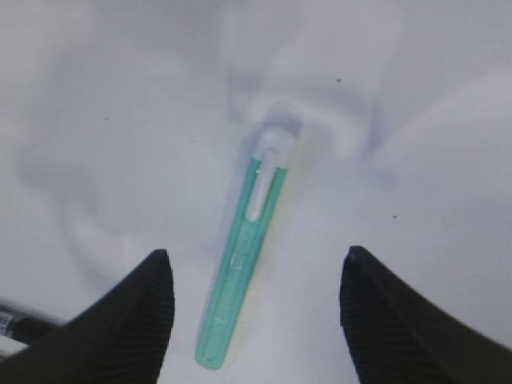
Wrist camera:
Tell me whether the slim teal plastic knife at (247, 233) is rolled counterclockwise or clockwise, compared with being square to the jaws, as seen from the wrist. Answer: clockwise
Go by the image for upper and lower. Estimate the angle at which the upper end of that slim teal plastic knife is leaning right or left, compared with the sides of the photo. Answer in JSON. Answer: {"direction": "right", "degrees": 17}
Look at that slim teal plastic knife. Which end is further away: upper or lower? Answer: the lower end
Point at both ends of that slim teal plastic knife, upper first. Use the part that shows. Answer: (285, 113) and (205, 367)
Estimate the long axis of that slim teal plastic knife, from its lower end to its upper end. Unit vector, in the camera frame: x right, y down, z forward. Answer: (0.26, -0.85, -0.46)
